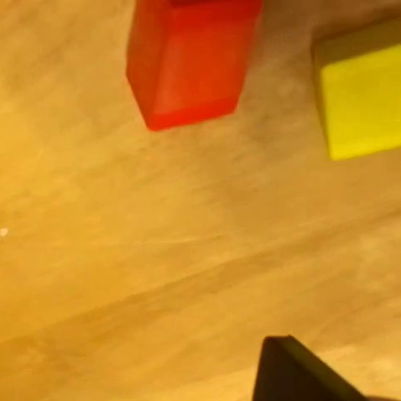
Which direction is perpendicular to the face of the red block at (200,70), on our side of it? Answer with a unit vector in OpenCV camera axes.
x=0.48, y=0.58, z=-0.66
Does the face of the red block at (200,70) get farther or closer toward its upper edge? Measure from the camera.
Closer
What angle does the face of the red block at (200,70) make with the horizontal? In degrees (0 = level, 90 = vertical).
28°
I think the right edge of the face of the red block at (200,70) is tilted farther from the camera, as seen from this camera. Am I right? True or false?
True
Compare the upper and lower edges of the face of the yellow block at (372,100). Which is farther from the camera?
Lower
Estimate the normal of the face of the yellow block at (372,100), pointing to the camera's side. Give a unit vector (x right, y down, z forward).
x=0.05, y=0.55, z=-0.83
